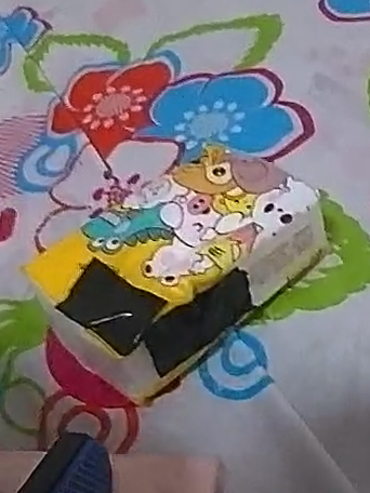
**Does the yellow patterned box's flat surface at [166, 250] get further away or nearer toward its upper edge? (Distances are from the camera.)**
Further away.

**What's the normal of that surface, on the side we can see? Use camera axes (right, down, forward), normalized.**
(-0.20, -0.66, -0.72)

